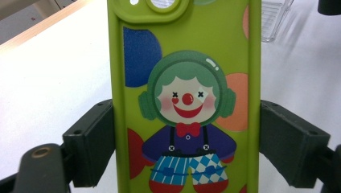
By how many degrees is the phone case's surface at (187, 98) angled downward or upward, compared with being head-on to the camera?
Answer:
Down by 6°
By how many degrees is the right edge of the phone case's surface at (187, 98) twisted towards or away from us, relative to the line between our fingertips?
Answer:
Towards by 1°
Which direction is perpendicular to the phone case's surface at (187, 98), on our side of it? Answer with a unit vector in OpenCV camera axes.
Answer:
x=-0.01, y=0.09, z=-1.00
